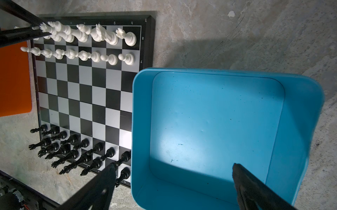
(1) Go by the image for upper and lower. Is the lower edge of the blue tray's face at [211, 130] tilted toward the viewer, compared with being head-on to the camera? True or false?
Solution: false
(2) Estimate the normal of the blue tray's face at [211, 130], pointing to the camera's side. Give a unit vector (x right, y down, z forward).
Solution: x=-0.32, y=0.16, z=-0.93
